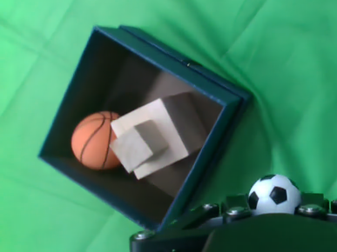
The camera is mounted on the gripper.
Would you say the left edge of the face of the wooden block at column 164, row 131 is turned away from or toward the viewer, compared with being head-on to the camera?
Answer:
Away
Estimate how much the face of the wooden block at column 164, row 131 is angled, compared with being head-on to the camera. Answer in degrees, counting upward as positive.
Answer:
-11
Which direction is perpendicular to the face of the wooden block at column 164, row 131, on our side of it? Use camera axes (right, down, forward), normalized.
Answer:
x=-0.41, y=0.16, z=-0.90
